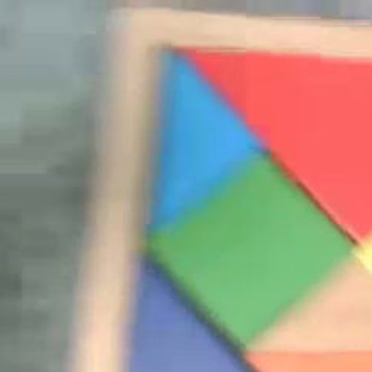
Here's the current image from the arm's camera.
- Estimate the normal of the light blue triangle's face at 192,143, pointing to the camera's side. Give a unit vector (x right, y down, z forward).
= (-0.32, -0.33, -0.89)
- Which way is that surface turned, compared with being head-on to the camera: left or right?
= left
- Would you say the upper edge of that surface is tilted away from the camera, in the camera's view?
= yes
